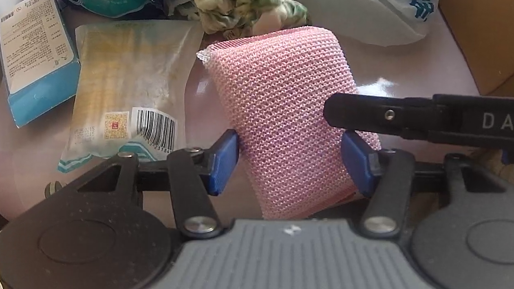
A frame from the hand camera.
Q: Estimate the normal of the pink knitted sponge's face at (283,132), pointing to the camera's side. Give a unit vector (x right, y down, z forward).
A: x=0.19, y=0.04, z=-0.98
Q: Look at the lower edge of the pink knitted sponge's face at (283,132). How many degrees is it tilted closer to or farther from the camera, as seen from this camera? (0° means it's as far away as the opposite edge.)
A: 0°
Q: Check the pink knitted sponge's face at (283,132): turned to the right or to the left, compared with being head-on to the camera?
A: to the right
